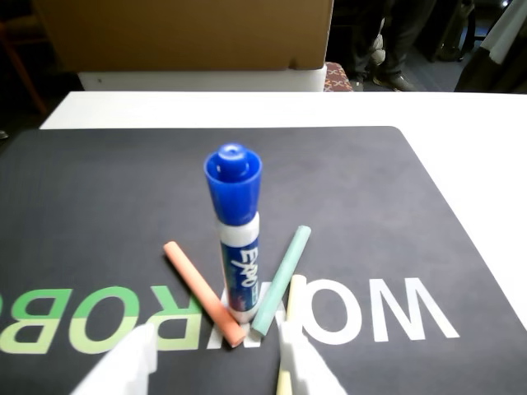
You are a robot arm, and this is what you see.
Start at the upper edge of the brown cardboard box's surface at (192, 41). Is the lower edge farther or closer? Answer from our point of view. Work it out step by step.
Normal (right, down, forward): [0.04, 0.74, -0.68]
Result: Farther
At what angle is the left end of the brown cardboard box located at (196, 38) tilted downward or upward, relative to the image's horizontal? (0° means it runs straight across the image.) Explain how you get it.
Ends: left (45, 43); right (329, 37)
Result: Down by 1 deg
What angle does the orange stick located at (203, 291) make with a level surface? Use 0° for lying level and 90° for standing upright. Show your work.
Ends: upper (167, 242); lower (240, 342)
Axis, lower to upper (right, down, forward): [-0.65, -0.57, 0.50]
Up: [0.02, -0.67, -0.74]
Result: 0 deg
